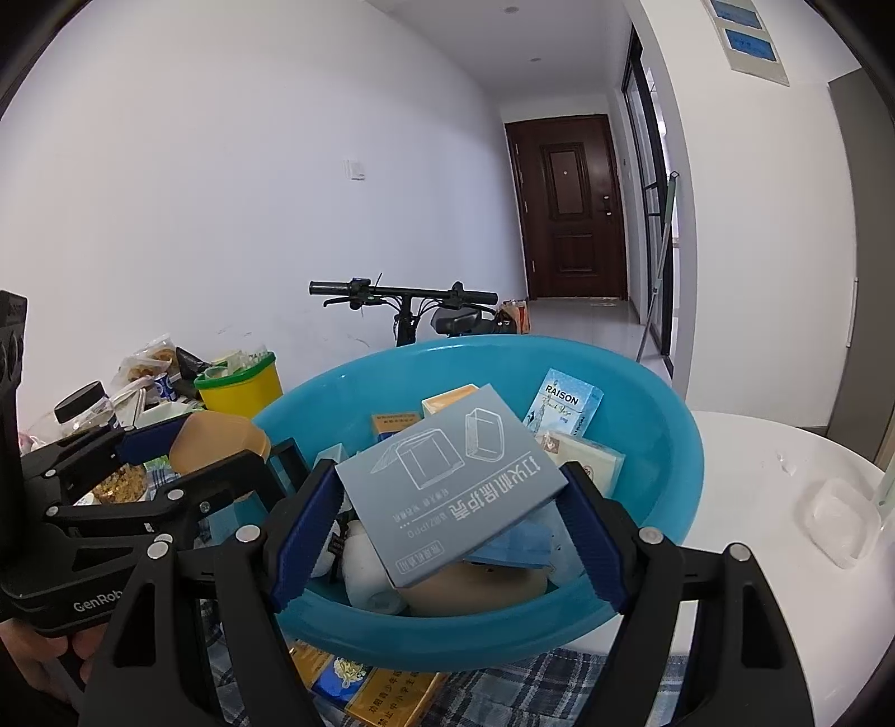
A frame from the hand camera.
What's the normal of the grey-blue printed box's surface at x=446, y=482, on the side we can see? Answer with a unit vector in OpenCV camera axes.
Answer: x=-0.04, y=-0.63, z=-0.77
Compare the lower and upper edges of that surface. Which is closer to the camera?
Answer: The lower edge.
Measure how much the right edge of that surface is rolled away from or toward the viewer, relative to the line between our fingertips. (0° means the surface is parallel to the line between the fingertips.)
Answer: 3° toward the viewer.
